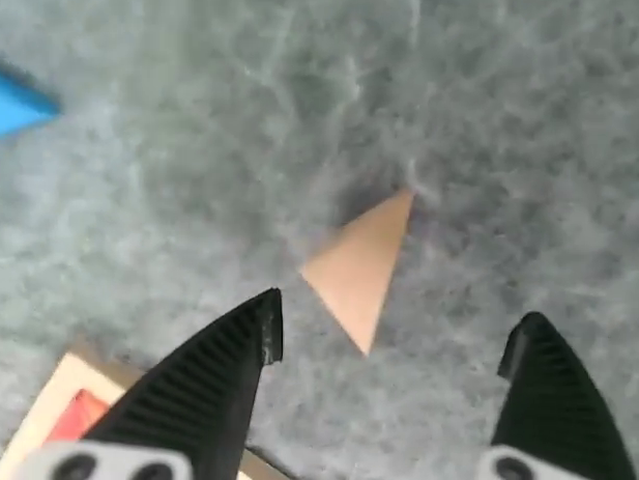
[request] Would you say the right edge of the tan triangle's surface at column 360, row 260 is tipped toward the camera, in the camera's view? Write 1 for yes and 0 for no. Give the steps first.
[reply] Normal (right, down, forward): (-0.24, 0.22, -0.95)
Result: 1
